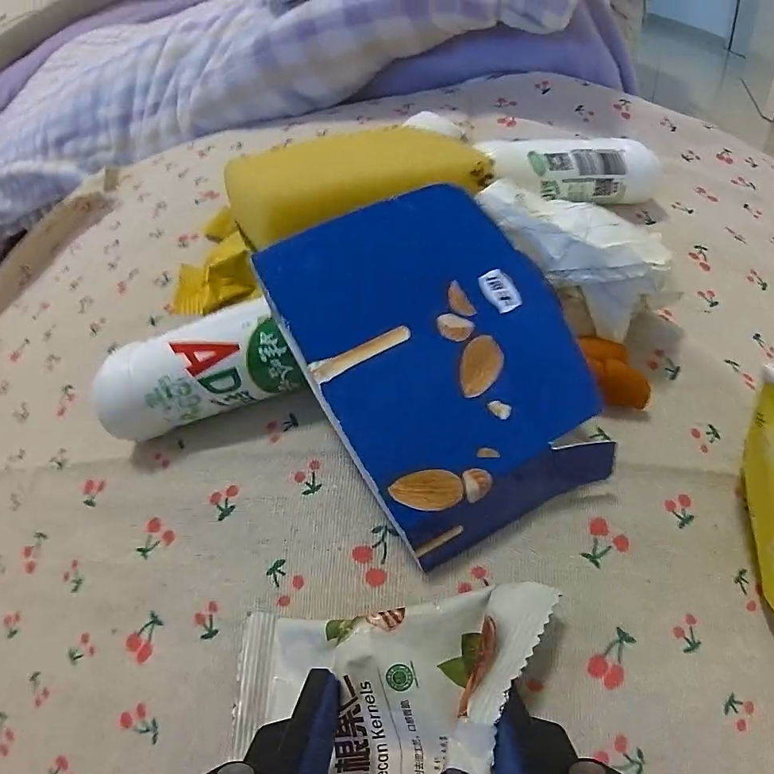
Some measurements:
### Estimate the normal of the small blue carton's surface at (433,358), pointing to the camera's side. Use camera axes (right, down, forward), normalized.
[0.05, -0.25, -0.97]

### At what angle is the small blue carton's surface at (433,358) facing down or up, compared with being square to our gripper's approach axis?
9° up.

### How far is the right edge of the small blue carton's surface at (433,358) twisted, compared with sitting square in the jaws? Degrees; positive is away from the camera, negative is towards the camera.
6

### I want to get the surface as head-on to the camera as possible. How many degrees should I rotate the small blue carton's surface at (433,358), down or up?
Turn it 18° down.

